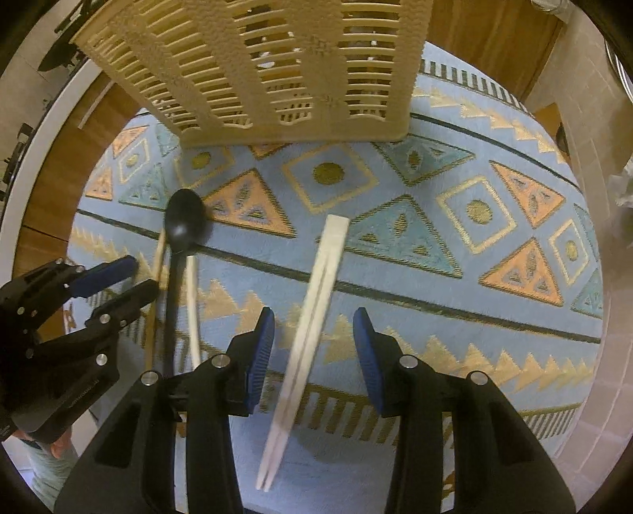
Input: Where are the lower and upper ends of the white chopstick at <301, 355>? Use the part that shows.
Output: <262, 490> and <338, 216>
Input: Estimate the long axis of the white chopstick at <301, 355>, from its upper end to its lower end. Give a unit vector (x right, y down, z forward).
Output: (-0.26, 0.96, -0.12)
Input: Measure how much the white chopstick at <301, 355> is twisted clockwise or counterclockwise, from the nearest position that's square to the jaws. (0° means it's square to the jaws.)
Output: Clockwise by 16 deg.
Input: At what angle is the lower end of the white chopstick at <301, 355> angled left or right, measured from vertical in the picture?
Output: Left by 15 deg.
